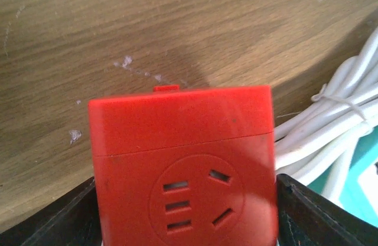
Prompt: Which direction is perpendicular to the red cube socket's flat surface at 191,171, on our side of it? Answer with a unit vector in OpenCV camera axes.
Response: (0.23, 0.13, -0.96)

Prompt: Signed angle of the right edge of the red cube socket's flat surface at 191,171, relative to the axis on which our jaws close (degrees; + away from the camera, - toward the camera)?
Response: 14

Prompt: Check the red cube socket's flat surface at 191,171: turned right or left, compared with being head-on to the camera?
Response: Right

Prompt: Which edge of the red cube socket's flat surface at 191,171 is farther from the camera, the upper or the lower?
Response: Lower

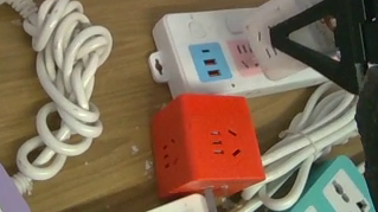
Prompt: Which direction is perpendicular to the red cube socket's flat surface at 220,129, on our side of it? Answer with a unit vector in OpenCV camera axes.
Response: (0.45, -0.36, -0.82)

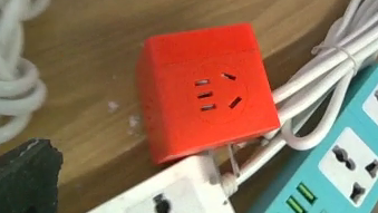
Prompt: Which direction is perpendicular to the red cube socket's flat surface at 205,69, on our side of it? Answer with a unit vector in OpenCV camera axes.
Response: (0.18, -0.20, -0.96)

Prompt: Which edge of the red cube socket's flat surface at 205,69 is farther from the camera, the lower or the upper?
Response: Upper

